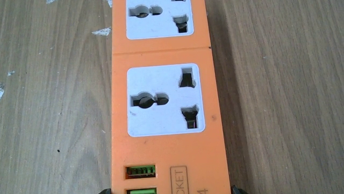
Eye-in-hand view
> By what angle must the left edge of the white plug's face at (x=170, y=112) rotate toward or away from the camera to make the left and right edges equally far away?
turn it toward the camera by 1 degree
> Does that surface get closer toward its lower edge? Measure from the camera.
yes
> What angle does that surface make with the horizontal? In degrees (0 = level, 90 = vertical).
3 degrees
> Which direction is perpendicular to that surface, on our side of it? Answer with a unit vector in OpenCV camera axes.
(0.00, -0.42, -0.91)
